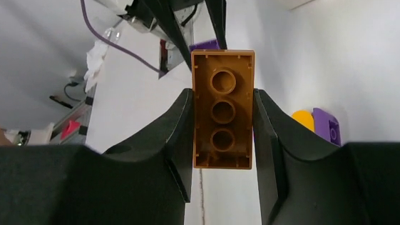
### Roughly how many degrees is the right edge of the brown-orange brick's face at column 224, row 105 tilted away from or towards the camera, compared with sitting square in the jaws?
towards by 3 degrees

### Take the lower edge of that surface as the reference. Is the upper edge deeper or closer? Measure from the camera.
closer

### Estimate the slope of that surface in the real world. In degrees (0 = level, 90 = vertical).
57 degrees

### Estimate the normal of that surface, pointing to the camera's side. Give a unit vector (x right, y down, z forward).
(-0.14, 0.42, -0.90)

